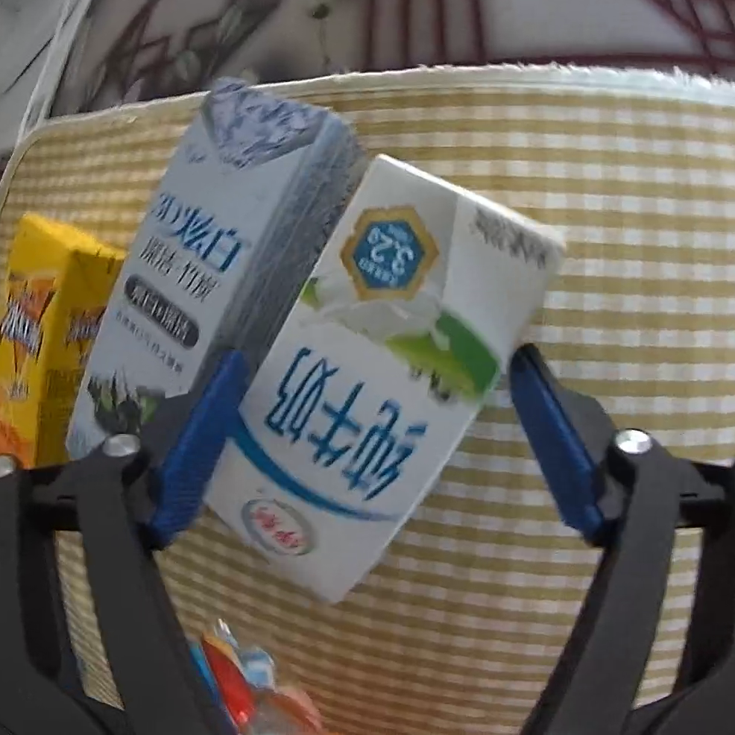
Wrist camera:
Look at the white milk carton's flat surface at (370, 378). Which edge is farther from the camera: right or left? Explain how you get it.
Normal (right, down, forward): x=-0.35, y=0.06, z=-0.93
Result: left
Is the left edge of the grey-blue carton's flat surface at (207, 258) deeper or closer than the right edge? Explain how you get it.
Normal (right, down, forward): x=-0.32, y=0.04, z=-0.95
Result: deeper
